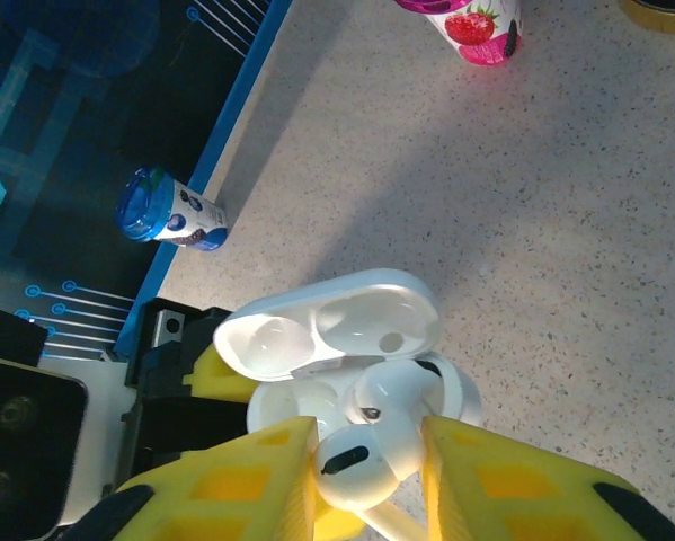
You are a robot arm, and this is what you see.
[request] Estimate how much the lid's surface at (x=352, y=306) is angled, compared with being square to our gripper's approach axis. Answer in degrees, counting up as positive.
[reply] -8
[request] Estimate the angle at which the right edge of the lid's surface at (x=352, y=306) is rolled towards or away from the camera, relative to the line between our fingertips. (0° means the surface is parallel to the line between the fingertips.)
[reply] 15 deg towards the camera
